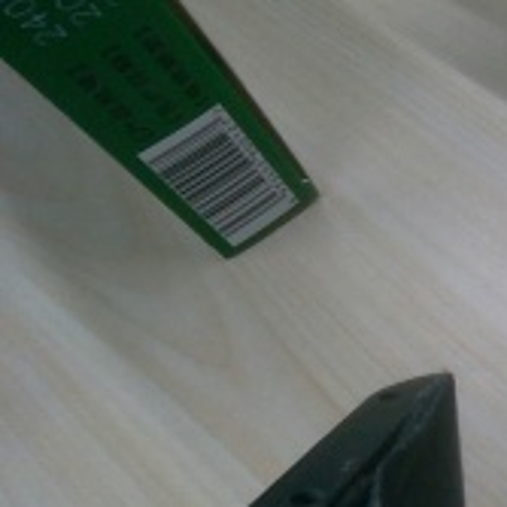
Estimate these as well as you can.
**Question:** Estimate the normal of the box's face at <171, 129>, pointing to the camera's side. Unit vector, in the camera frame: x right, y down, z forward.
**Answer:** (0.38, 0.54, -0.75)

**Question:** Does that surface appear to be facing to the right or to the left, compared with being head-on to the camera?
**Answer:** to the right

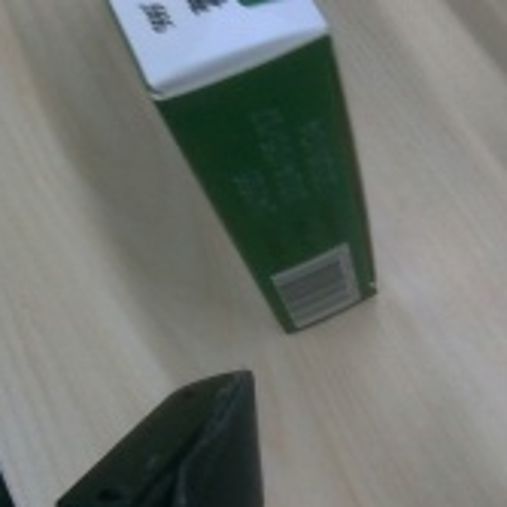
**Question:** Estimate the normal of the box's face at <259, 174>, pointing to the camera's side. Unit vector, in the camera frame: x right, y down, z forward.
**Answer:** (0.36, 0.78, -0.52)

